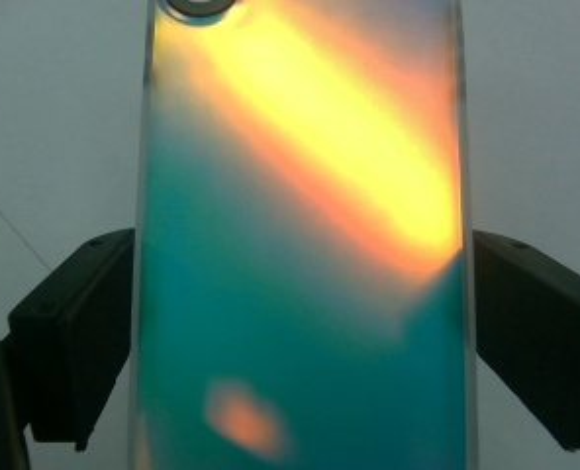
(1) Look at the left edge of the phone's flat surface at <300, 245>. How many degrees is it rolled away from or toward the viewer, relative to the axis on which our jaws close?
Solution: 1° away
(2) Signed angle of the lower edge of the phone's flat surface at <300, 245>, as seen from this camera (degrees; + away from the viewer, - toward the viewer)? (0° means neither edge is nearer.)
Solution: -7
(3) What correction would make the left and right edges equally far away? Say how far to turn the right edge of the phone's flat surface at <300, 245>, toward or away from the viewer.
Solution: turn it 4° toward the viewer
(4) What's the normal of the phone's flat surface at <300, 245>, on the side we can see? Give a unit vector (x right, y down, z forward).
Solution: x=0.05, y=-0.14, z=-0.99
